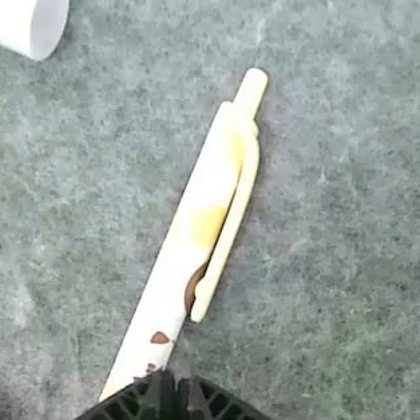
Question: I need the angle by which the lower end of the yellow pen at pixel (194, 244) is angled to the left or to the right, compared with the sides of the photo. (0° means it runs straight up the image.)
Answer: left by 22°

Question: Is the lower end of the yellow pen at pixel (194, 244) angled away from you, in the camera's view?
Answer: no

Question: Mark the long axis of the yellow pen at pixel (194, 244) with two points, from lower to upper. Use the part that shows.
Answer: (127, 409) and (264, 72)

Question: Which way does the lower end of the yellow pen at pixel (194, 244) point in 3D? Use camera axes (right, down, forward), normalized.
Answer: (-0.37, 0.90, -0.23)

